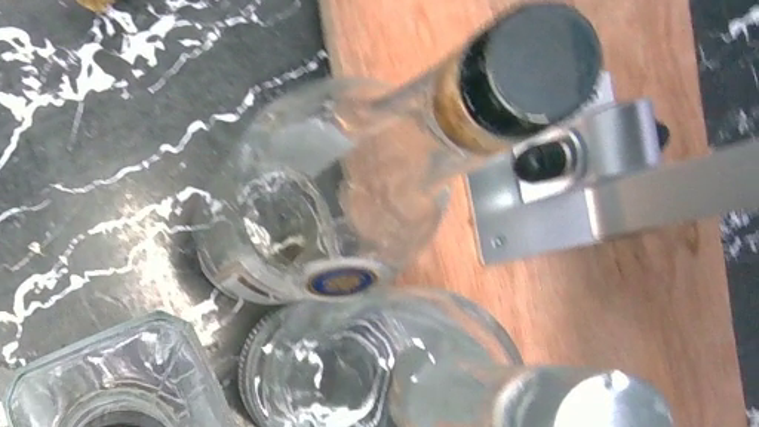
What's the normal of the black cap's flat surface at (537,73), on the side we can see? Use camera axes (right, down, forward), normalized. (0.37, -0.16, -0.92)
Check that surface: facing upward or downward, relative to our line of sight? Up.
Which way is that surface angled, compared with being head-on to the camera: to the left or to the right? Right.
